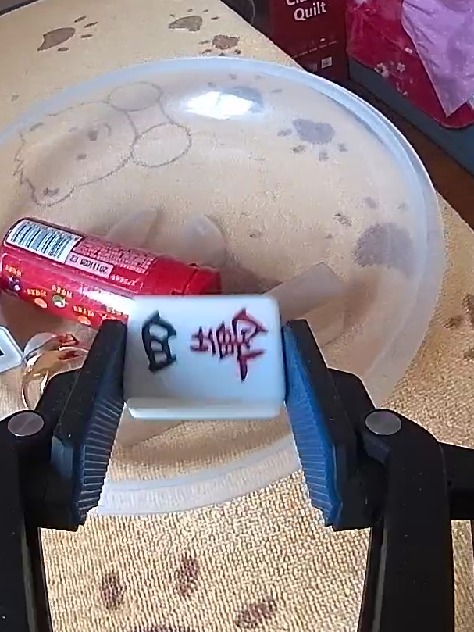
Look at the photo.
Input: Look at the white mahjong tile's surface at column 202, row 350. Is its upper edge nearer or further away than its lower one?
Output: Further away
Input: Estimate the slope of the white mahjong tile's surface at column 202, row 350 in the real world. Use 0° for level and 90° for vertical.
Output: 15 degrees
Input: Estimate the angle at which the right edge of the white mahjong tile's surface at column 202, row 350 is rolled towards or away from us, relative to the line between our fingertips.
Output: 1 degree towards
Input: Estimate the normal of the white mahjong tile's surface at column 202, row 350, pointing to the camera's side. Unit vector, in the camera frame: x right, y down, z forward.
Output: (0.04, -0.32, -0.95)
